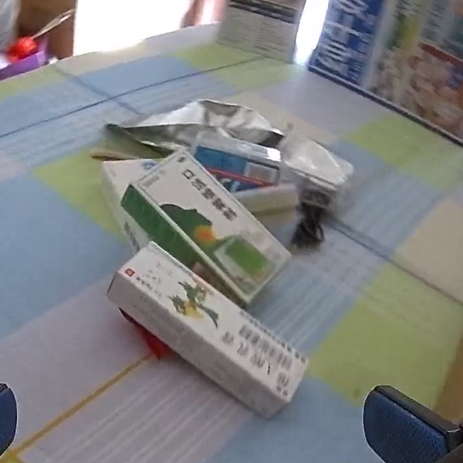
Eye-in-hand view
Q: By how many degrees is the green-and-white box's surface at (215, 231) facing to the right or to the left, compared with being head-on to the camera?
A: To the right by 22 deg
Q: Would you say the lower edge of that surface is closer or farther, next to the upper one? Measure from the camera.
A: Closer
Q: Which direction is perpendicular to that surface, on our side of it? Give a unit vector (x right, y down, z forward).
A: (0.35, -0.49, -0.80)
